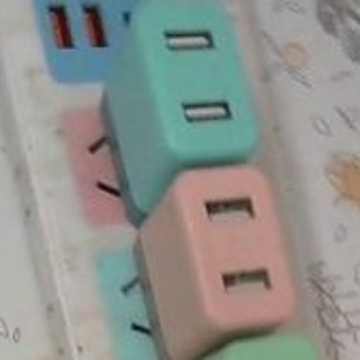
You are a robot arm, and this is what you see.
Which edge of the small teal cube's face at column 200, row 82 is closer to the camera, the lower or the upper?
lower
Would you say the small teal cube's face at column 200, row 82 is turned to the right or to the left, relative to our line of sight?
right
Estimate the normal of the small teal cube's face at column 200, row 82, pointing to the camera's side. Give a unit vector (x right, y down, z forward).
x=0.29, y=-0.42, z=-0.86
